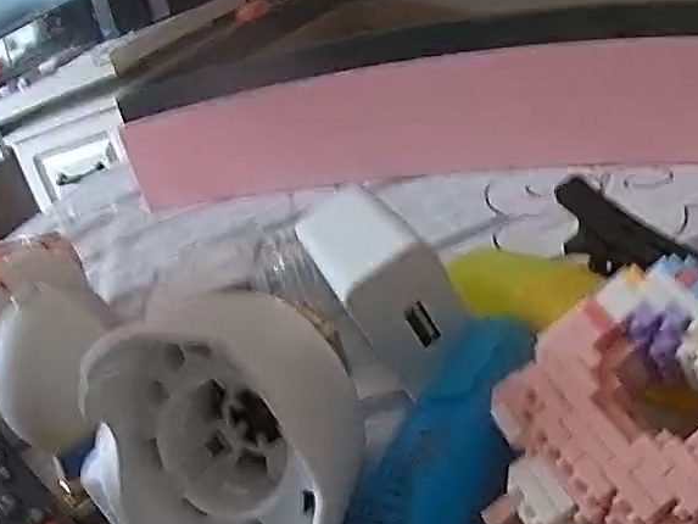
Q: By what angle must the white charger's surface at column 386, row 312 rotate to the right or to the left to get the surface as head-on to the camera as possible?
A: turn it left by 13°
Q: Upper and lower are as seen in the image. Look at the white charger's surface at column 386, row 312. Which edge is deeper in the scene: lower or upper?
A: lower
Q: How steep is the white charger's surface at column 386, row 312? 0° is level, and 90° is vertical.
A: 88°
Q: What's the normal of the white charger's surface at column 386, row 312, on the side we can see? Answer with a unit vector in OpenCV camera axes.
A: (0.15, 0.35, -0.92)
